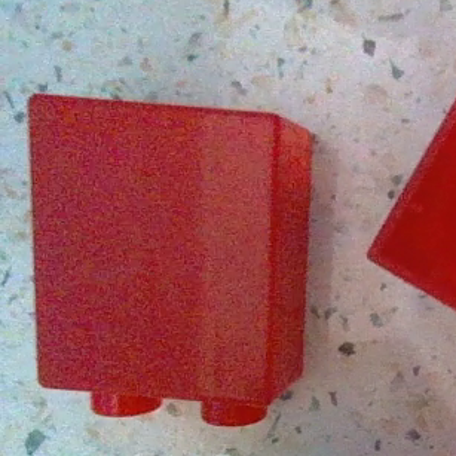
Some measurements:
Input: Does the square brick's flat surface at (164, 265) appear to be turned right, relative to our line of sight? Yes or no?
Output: No
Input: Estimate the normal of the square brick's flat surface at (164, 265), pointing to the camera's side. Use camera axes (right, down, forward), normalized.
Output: [-0.39, 0.03, -0.92]
